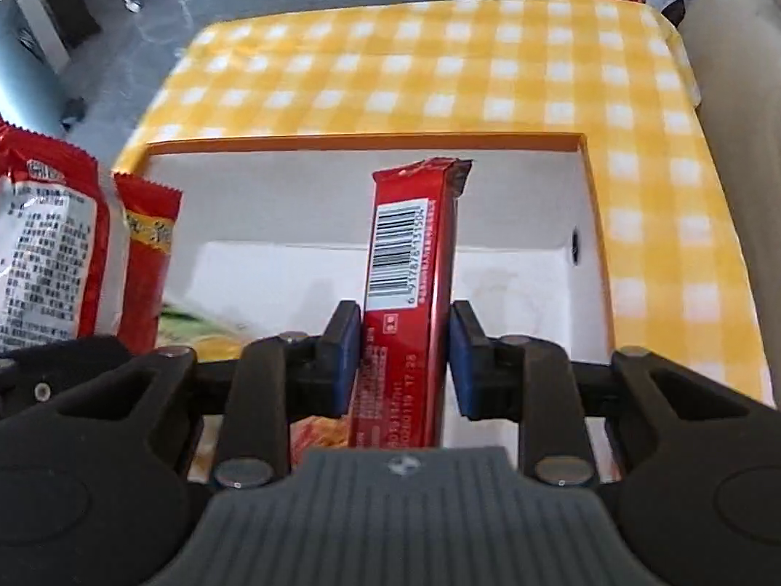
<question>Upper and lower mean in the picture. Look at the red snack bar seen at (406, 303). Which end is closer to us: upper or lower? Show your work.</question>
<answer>Ends: lower (388, 450); upper (423, 155)
Axis, upper to lower (right, down, forward): (-0.12, 0.94, -0.32)
Result: lower</answer>
